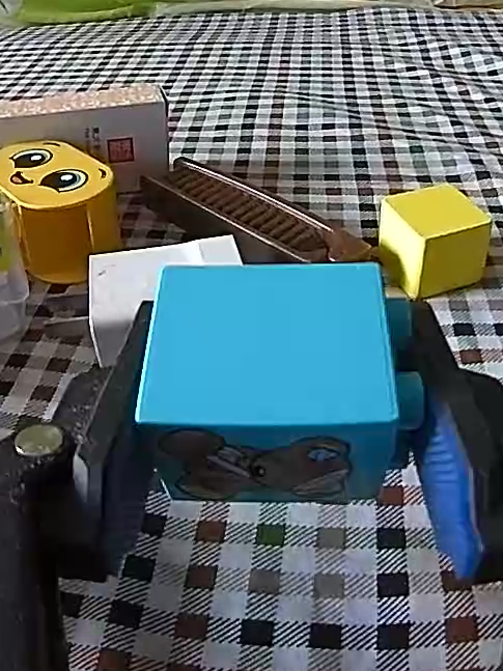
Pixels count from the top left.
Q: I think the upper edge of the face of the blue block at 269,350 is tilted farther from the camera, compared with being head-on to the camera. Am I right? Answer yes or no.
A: yes
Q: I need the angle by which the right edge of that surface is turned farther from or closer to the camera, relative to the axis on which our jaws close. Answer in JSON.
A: {"direction": "closer", "degrees": 2}
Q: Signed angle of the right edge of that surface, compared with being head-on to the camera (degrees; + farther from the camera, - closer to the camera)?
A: -4
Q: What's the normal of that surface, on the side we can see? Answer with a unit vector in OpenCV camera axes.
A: x=-0.07, y=-0.58, z=-0.81
